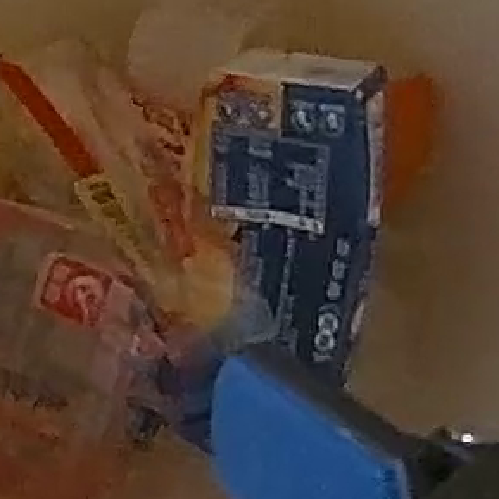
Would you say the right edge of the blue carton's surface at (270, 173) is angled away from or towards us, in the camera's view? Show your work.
Normal (right, down, forward): (-0.25, 0.27, -0.93)
Result: towards us
